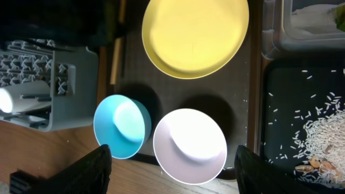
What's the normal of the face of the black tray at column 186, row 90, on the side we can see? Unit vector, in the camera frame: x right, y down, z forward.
x=-0.38, y=0.03, z=-0.92
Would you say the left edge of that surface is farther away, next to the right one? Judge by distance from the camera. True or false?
true
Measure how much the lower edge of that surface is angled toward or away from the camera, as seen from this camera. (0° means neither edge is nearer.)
0°
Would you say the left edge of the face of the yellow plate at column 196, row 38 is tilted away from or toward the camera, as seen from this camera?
away from the camera
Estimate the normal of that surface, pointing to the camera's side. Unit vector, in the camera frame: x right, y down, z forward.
x=-0.39, y=0.02, z=-0.92
